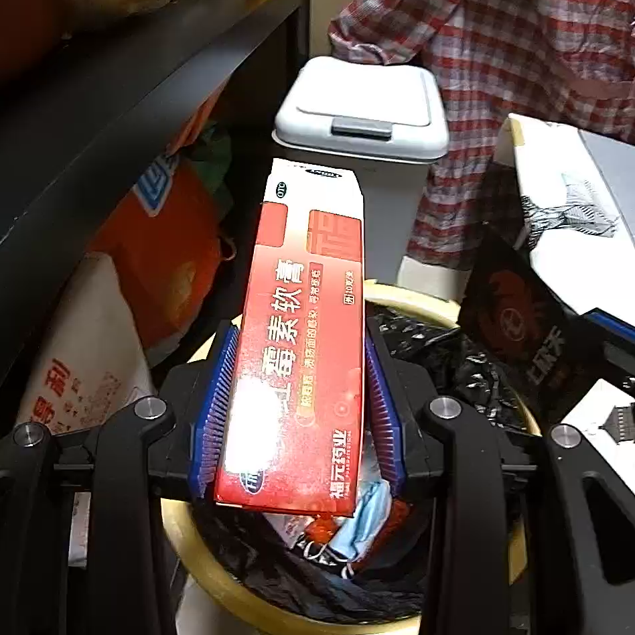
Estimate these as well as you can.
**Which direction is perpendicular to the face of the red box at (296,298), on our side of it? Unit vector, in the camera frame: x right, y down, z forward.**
x=0.22, y=-0.43, z=-0.88

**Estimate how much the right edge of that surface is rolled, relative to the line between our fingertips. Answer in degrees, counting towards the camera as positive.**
-10

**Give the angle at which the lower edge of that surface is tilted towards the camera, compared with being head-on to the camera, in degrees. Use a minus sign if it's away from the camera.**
28

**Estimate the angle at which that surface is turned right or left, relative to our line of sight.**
12 deg right

